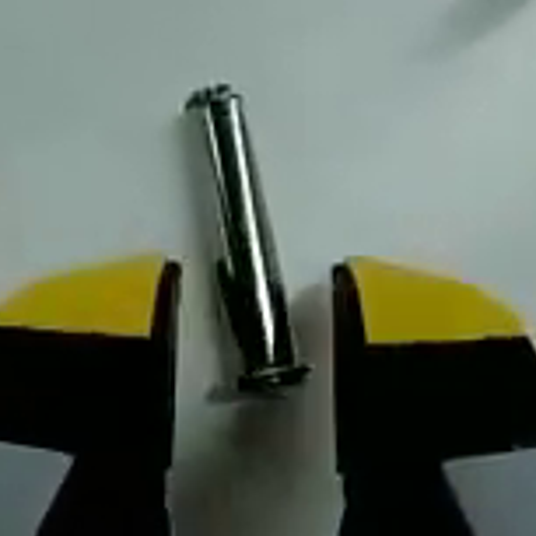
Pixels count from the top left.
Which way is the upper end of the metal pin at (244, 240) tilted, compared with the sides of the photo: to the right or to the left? left
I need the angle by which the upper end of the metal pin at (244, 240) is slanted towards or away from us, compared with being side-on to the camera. away by 11 degrees
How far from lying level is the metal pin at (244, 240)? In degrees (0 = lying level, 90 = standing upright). 2 degrees
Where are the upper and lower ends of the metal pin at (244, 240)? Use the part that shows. (219, 85) and (272, 393)
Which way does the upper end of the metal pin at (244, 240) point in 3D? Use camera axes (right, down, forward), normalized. [-0.17, -0.98, 0.14]
